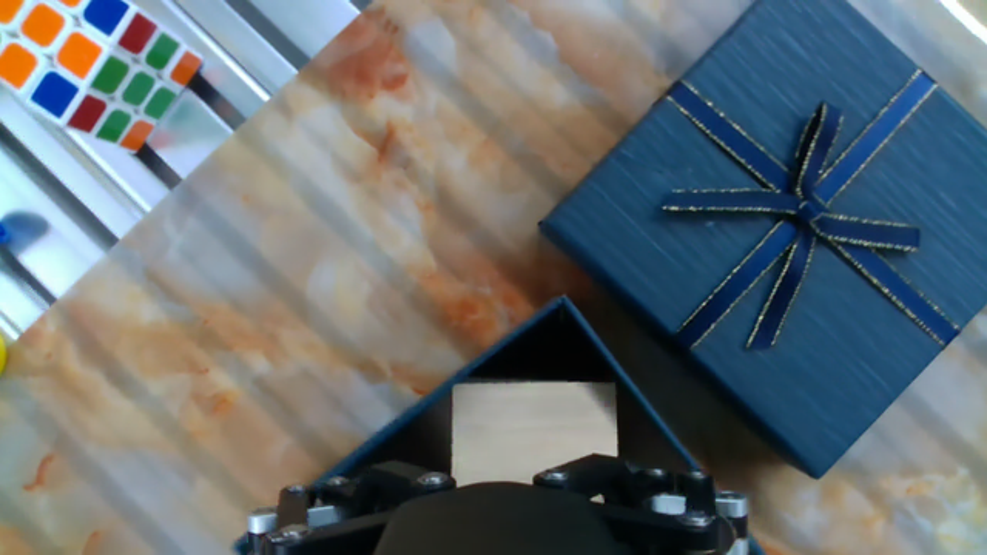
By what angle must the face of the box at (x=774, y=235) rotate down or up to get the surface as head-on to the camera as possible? turn it down by 5 degrees
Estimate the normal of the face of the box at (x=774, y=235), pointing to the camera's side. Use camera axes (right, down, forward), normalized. x=-0.03, y=-0.03, z=-1.00
